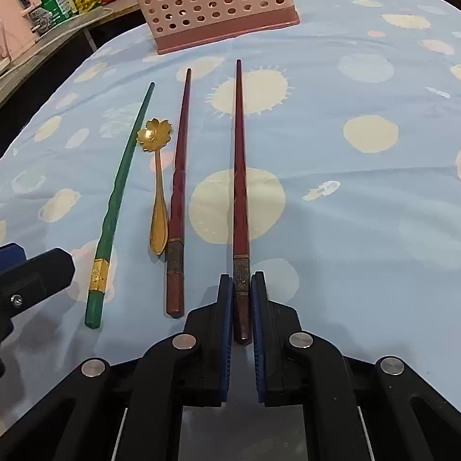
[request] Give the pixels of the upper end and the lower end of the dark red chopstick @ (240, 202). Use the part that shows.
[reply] (238, 60) and (242, 344)
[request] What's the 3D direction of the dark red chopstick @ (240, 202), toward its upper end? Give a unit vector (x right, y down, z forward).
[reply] [0.01, -0.84, 0.54]
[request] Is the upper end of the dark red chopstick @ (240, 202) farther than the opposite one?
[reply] Yes.
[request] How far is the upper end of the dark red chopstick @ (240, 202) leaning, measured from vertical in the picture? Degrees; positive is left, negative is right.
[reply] 1
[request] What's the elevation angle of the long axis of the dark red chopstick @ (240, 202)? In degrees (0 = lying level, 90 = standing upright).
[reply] 1°.
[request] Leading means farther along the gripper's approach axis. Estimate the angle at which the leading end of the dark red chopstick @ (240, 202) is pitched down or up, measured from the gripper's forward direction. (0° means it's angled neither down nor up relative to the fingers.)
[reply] 39° up.
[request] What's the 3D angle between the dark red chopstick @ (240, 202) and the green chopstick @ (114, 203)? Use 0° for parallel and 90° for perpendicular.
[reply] 3°.
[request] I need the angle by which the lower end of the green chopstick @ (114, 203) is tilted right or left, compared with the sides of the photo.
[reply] 14° left.
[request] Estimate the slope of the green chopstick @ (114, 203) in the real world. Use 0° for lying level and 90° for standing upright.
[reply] 1°.
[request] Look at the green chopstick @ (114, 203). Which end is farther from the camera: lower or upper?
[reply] The upper end.
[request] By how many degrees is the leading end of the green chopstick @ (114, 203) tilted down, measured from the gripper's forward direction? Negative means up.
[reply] -38
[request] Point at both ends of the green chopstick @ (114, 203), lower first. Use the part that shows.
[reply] (91, 328) and (153, 82)
